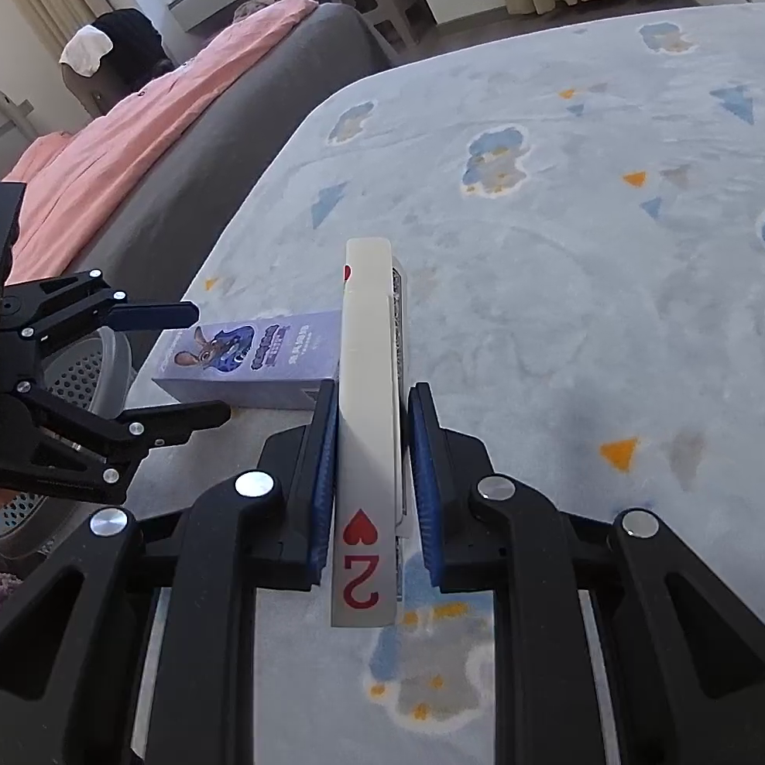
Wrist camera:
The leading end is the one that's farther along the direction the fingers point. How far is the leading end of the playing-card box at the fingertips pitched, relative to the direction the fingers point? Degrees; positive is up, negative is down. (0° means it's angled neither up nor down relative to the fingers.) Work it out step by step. Ends: upper (372, 238); lower (369, 627)
Axis, lower to upper (right, down, forward): x=-0.01, y=-0.88, z=0.47
Fingers: x=-0.02, y=-0.46, z=0.89
Result: 34
